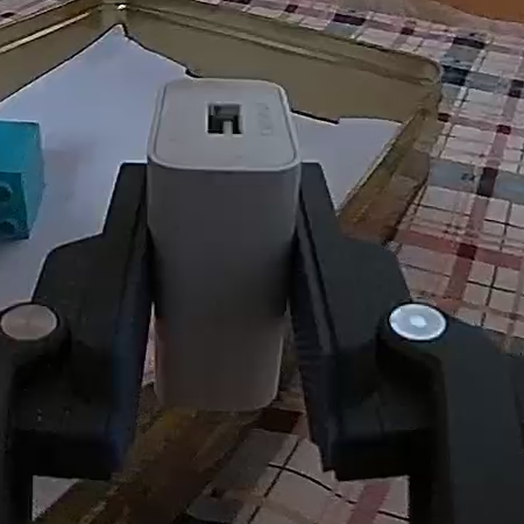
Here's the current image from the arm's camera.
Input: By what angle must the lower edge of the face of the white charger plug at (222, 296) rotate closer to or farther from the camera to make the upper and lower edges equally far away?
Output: turn it 36° closer to the camera
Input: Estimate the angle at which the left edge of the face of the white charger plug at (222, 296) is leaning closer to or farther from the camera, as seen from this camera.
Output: 0°
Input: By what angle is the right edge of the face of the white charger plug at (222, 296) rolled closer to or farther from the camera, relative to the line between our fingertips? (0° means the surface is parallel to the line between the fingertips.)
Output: 1° closer to the camera
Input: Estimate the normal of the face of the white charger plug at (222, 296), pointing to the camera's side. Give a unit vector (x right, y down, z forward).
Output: (0.05, 0.55, -0.83)
